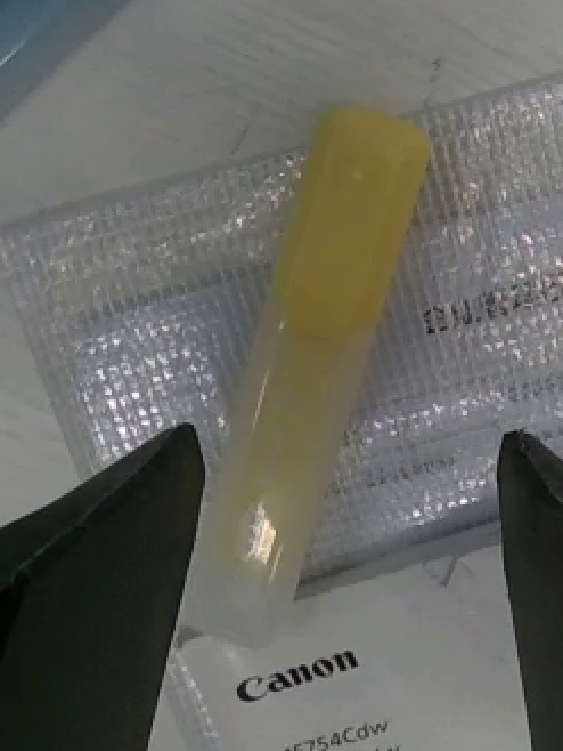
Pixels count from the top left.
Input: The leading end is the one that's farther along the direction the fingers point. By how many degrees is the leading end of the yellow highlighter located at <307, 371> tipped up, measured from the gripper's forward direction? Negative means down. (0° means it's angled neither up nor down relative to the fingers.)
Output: 55
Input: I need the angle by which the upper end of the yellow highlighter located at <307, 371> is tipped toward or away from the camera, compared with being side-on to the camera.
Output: toward by 20 degrees
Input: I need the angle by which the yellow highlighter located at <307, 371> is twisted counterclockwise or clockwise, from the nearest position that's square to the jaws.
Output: clockwise by 20 degrees
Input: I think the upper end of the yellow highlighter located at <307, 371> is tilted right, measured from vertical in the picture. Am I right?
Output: yep
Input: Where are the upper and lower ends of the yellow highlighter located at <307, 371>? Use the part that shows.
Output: <384, 111> and <228, 638>
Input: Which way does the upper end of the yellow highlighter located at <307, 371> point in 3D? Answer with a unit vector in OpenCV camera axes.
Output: [0.26, -0.91, -0.32]
